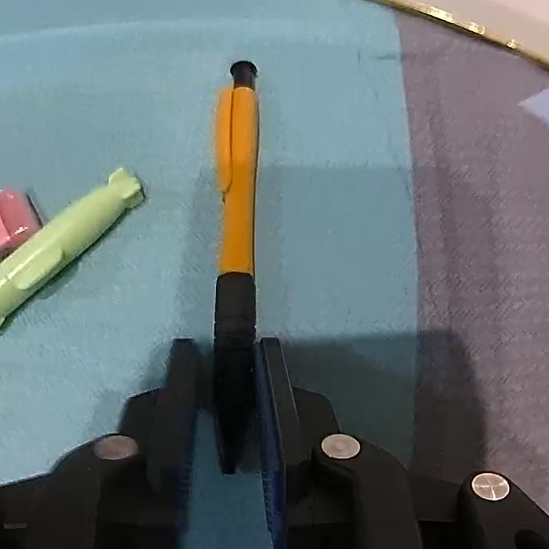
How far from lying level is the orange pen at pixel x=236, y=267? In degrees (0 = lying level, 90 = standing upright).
1°
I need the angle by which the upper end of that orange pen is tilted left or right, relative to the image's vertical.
Right by 1°
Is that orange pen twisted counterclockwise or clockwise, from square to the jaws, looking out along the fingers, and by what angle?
Clockwise by 1°
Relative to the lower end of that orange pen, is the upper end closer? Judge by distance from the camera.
No
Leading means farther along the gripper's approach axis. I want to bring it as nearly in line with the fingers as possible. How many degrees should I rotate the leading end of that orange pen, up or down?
Turn it down by 48°
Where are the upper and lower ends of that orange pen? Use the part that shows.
x=238, y=61 and x=232, y=472
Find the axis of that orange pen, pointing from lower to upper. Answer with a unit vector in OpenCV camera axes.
(-0.02, -0.93, 0.37)
